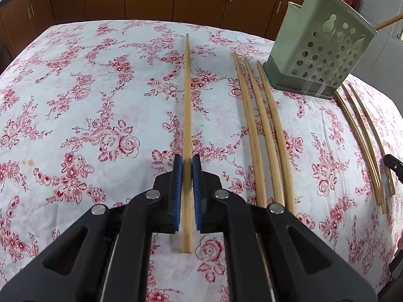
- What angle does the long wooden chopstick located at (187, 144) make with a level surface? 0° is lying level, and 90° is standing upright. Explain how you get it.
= Ends: upper (187, 33); lower (187, 252)
Axis, lower to upper (right, down, forward): [-0.04, -0.89, 0.45]
Up: [0.18, -0.46, -0.87]
Result: 0°
